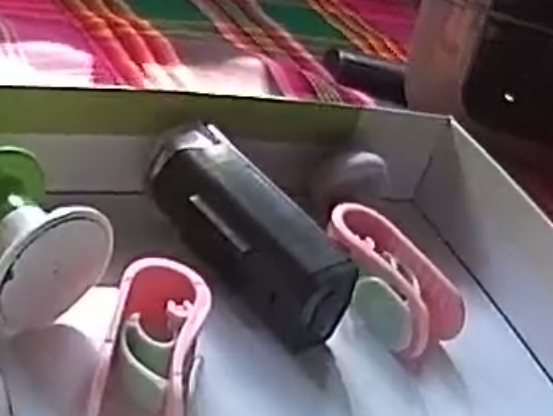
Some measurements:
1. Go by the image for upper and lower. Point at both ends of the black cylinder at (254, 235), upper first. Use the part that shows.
(161, 143) and (343, 329)
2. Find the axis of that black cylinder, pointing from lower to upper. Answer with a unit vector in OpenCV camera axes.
[-0.63, -0.62, 0.46]
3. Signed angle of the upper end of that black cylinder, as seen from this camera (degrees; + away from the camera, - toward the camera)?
28
